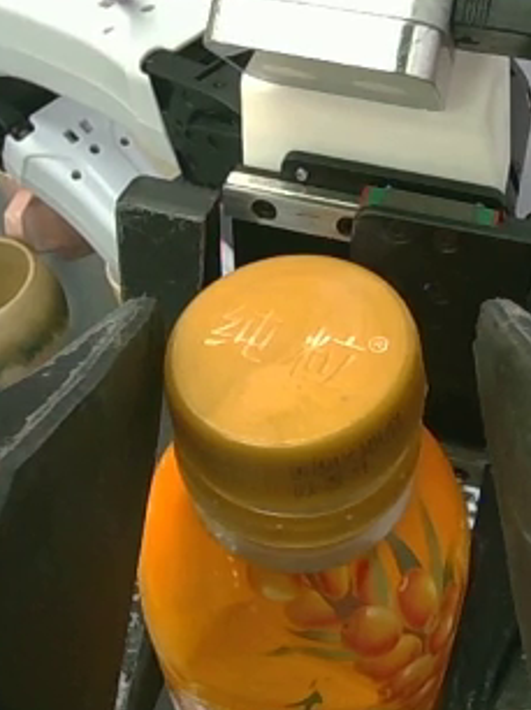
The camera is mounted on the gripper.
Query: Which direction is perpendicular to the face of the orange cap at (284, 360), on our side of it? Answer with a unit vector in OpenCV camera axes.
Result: x=-0.15, y=-0.57, z=-0.81
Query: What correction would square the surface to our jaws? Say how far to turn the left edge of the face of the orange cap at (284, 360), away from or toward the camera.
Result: turn it toward the camera by 5°
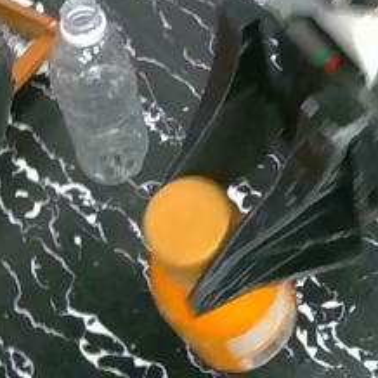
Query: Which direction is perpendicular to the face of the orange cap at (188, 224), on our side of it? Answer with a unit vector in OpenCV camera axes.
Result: x=-0.20, y=-0.33, z=-0.92
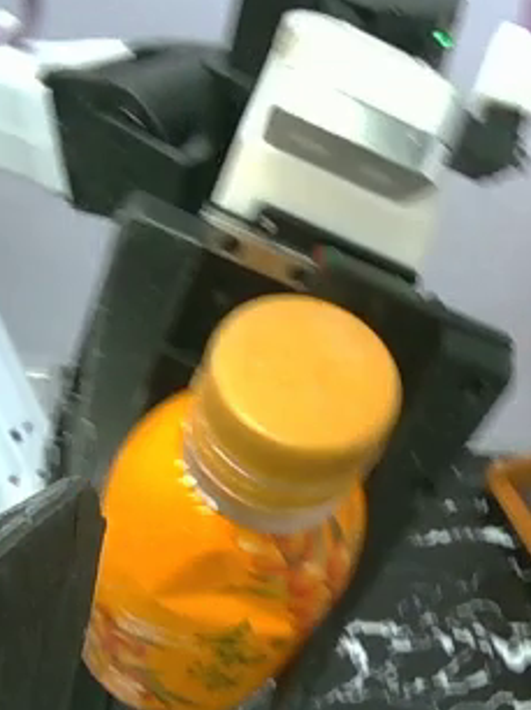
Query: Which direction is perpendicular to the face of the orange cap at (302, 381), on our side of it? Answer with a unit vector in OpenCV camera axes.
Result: x=0.20, y=-0.61, z=-0.77
